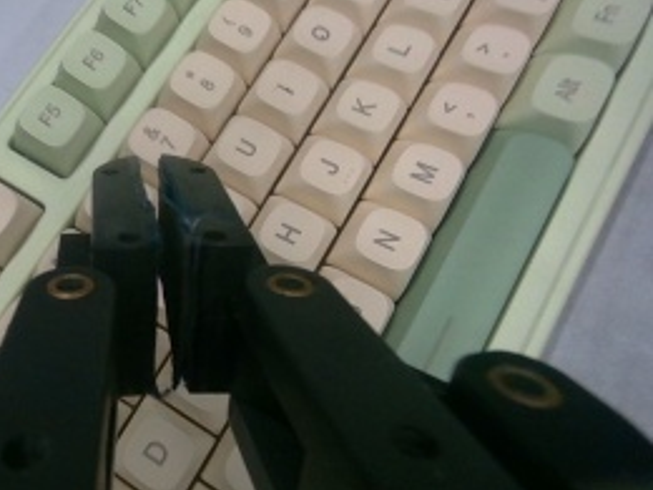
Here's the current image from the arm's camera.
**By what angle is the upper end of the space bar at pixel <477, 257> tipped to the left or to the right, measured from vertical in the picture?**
27° right

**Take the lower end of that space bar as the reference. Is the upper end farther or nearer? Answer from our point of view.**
farther

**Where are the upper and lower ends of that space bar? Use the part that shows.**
<540, 135> and <420, 367>

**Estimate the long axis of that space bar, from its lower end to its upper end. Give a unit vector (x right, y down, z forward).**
(0.45, -0.81, 0.37)

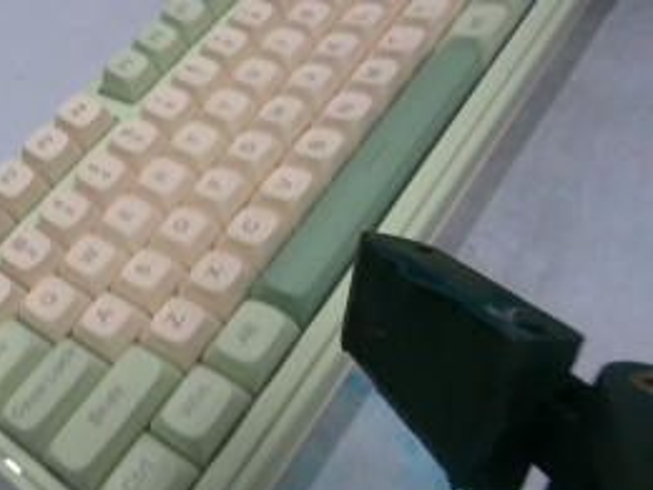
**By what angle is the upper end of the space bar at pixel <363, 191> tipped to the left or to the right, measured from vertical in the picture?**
35° right

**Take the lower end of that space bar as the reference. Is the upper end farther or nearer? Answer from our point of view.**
farther

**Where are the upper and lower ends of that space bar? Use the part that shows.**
<468, 44> and <277, 313>

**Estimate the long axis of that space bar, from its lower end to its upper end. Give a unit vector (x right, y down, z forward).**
(0.46, -0.70, 0.55)

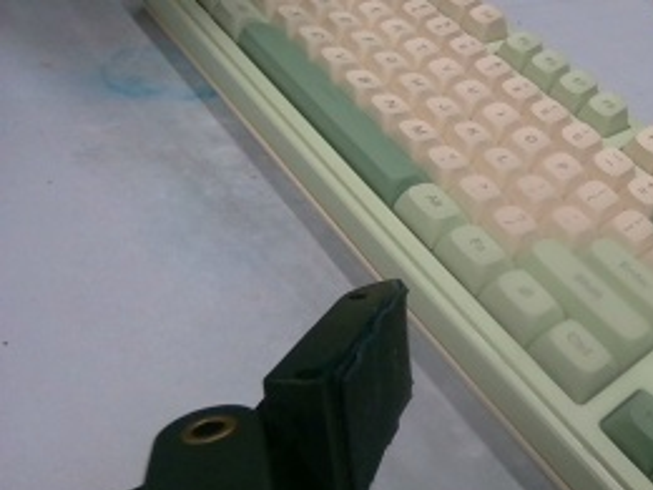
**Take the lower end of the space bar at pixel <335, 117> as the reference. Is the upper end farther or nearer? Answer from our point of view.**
farther

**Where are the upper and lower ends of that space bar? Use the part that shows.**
<248, 25> and <409, 195>

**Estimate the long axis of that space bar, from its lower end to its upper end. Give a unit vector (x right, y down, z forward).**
(-0.47, -0.62, 0.63)

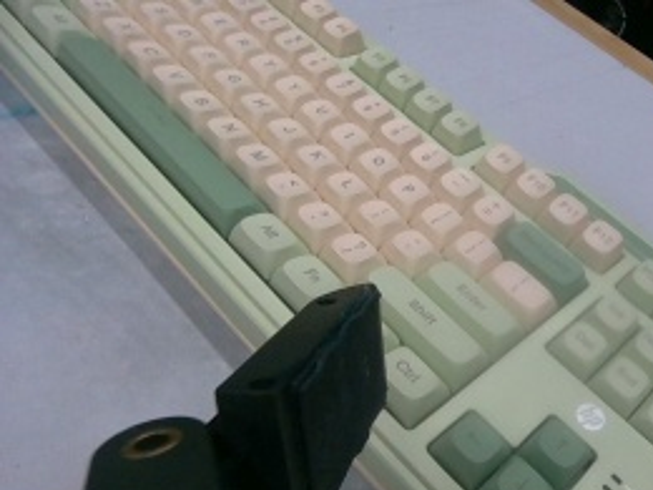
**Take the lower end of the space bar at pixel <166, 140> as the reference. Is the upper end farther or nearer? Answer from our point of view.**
farther

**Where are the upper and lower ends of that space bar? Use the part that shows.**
<62, 37> and <247, 223>

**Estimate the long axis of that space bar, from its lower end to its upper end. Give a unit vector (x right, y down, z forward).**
(-0.58, -0.59, 0.56)

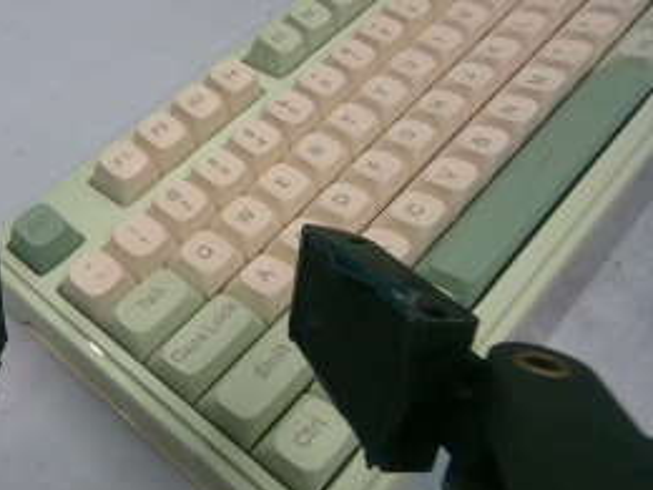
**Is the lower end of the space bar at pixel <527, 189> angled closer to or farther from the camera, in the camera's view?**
closer

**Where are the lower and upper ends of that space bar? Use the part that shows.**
<440, 290> and <641, 60>

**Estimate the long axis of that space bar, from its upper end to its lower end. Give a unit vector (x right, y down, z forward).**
(-0.56, 0.59, -0.58)

